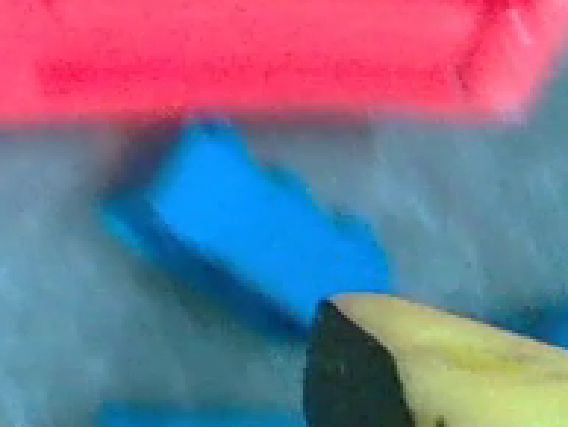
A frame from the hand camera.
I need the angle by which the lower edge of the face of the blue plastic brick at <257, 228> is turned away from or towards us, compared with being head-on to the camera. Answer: Towards by 3 degrees
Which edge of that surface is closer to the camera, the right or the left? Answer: Left
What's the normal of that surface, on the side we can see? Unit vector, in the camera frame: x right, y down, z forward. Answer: [0.46, -0.05, -0.88]
